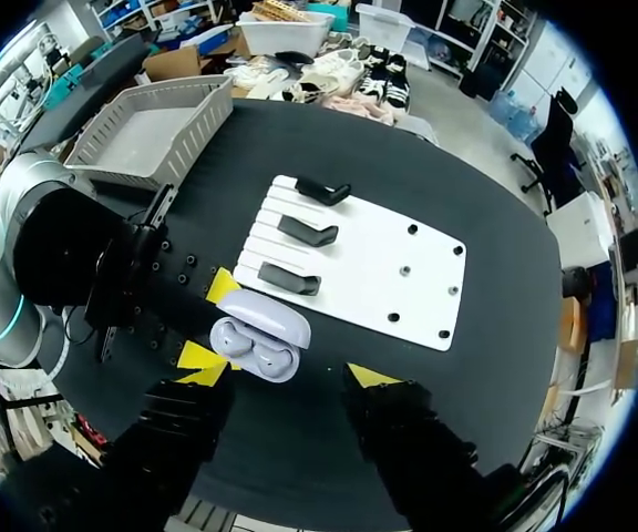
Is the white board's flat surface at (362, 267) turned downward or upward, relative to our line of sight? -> Up
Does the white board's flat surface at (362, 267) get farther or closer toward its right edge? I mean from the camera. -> Farther
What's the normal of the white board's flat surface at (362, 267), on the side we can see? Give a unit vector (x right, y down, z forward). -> [0.07, -0.24, -0.97]
